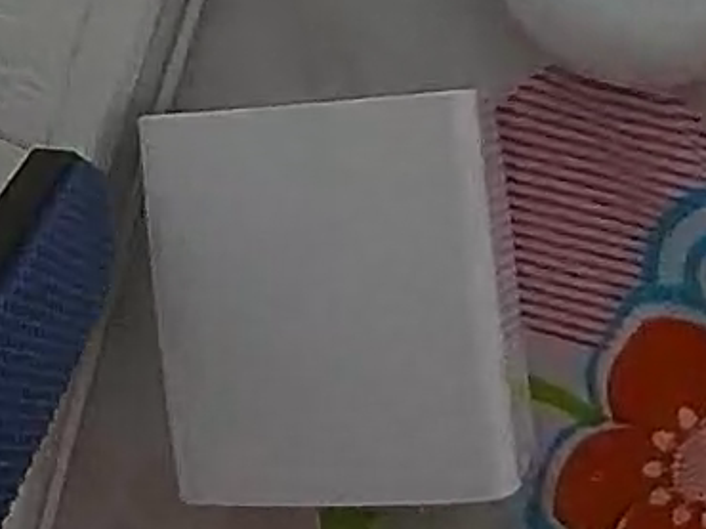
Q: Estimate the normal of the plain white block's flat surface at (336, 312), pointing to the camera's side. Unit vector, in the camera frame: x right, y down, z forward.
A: (-0.25, 0.09, -0.97)
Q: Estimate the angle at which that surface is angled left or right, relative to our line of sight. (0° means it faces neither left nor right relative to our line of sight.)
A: left by 15 degrees
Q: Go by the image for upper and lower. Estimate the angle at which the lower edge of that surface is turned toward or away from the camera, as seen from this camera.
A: away by 7 degrees
